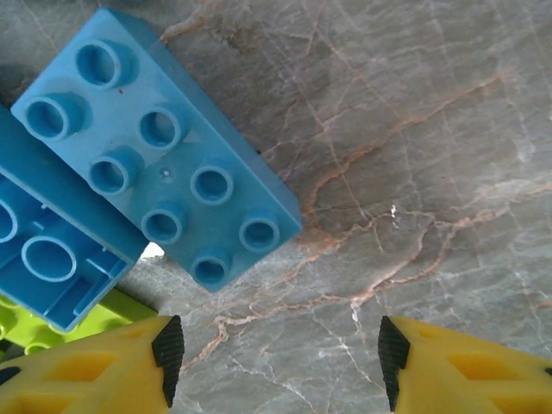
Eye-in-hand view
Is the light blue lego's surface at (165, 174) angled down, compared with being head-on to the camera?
yes
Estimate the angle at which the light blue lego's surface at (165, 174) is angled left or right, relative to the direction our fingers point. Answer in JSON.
{"direction": "right", "degrees": 2}
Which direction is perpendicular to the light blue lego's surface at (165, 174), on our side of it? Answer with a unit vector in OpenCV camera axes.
(0.02, 0.38, -0.92)
